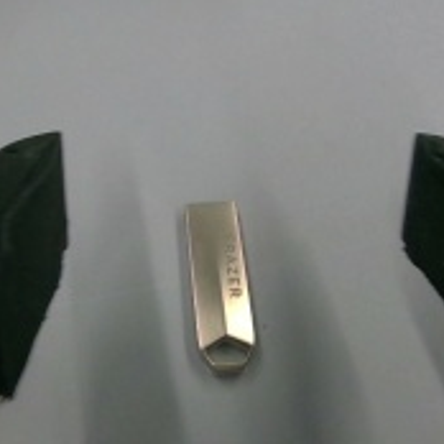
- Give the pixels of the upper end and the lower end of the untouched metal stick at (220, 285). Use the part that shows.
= (211, 201) and (229, 376)
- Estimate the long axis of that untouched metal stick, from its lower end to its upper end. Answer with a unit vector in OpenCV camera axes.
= (-0.10, -0.90, 0.44)
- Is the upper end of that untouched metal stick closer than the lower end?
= No.
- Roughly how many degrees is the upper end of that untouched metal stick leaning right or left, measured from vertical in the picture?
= Left by 6°.
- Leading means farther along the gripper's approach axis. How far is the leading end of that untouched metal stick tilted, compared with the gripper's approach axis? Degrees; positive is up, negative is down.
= 37
